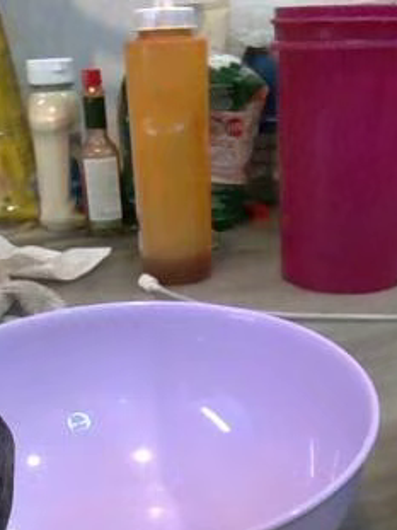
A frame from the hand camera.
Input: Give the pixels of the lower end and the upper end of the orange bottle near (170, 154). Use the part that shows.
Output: (179, 284) and (159, 6)
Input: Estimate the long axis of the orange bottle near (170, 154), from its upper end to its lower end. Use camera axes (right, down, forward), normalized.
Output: [0.06, 0.98, 0.21]
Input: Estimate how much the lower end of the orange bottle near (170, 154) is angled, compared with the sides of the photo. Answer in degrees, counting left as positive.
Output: -4
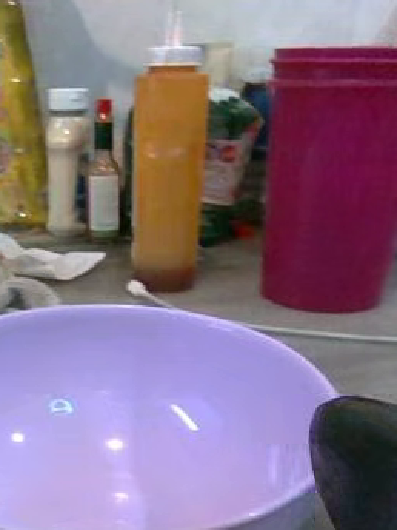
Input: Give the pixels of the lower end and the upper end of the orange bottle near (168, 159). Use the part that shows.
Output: (160, 290) and (177, 11)
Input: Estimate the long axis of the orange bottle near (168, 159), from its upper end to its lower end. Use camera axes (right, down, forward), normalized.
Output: [-0.07, 0.98, 0.17]
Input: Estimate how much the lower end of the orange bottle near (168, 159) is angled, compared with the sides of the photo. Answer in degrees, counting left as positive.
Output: 4
